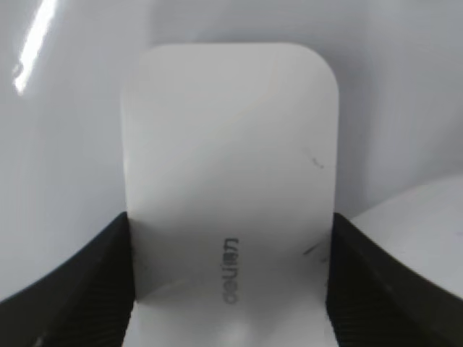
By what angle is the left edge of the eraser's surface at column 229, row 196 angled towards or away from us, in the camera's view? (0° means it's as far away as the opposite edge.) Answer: away by 2 deg
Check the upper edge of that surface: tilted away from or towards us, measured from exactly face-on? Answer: towards
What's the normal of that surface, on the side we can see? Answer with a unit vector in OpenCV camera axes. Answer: x=-0.02, y=0.24, z=-0.97
